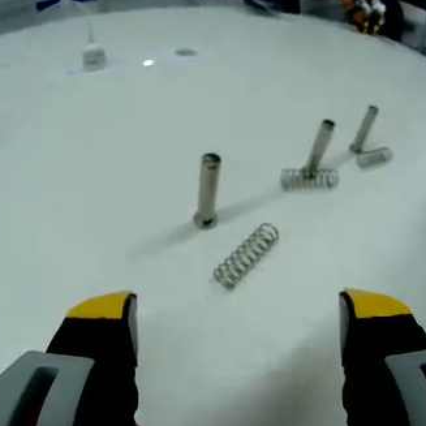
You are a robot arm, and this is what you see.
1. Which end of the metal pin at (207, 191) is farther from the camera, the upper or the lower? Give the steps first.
Ends: lower (204, 228); upper (211, 153)
Axis, upper to lower (right, down, forward): [-0.08, 0.63, 0.78]
Result: the lower end
